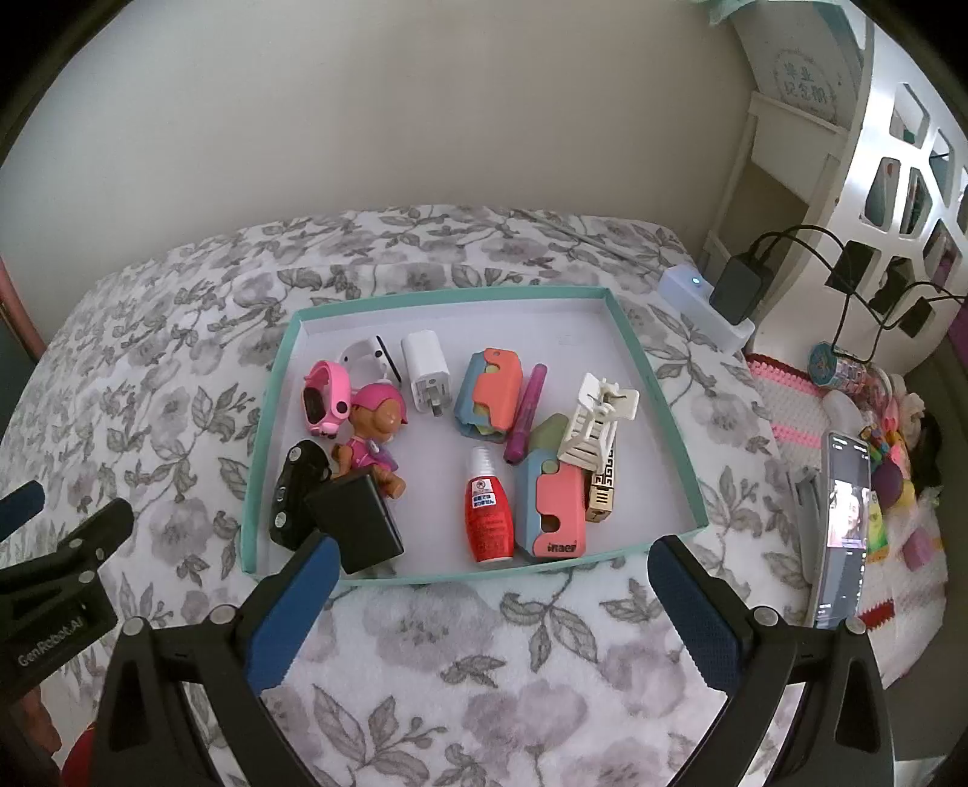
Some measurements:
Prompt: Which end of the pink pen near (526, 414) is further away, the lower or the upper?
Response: the upper end

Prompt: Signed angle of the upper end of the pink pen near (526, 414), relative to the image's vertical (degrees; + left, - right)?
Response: -17

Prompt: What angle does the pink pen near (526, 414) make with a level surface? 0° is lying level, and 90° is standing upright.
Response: 0 deg

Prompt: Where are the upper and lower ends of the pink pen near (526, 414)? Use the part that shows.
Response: (541, 363) and (510, 464)

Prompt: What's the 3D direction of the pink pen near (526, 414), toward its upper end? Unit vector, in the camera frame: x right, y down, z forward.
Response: [0.30, -0.76, 0.58]

